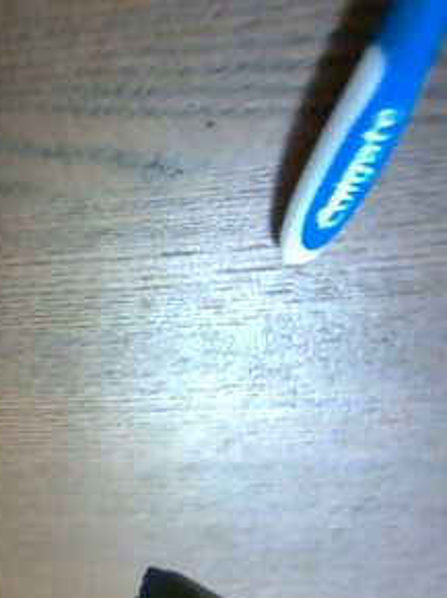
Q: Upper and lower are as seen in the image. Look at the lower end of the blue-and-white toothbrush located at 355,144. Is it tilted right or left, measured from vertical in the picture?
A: left
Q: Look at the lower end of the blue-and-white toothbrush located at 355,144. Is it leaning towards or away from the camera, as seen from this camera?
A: away from the camera
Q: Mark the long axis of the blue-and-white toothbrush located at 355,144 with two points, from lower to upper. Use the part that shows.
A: 298,264 and 428,0
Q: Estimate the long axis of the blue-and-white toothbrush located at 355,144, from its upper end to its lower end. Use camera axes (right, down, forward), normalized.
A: (-0.26, 0.81, 0.53)
